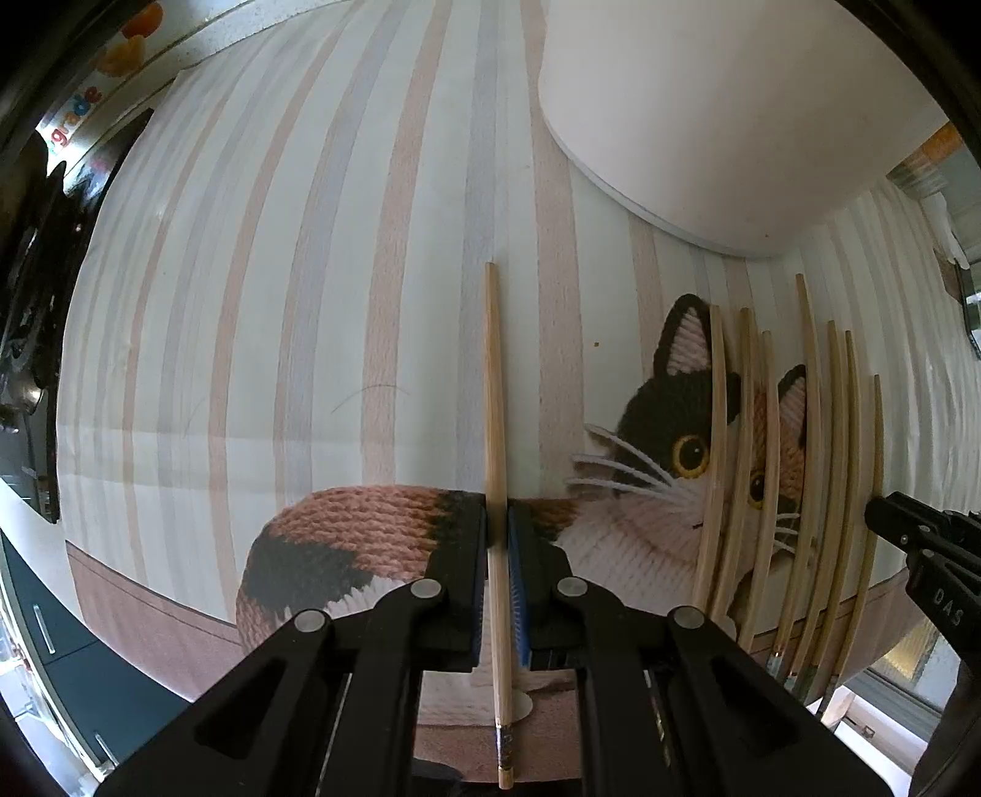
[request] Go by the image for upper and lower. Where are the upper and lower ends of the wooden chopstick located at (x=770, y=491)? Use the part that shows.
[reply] (x=766, y=330) and (x=742, y=650)
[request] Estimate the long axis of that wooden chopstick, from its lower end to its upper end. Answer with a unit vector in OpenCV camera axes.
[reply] (0.02, -0.99, 0.10)
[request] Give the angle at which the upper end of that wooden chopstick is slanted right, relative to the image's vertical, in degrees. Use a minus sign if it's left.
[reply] 4
